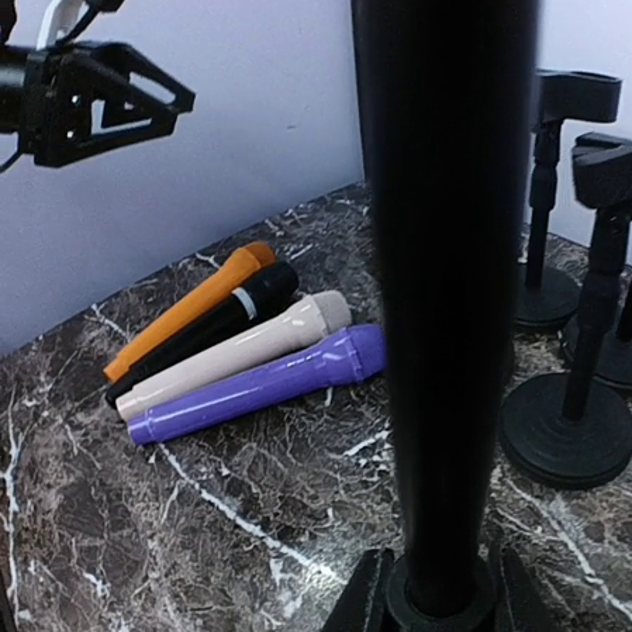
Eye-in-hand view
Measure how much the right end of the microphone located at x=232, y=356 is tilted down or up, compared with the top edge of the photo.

24 degrees up

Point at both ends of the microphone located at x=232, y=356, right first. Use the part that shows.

x=347, y=305 and x=117, y=409

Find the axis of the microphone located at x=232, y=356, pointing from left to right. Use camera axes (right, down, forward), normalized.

[0.91, -0.38, 0.18]

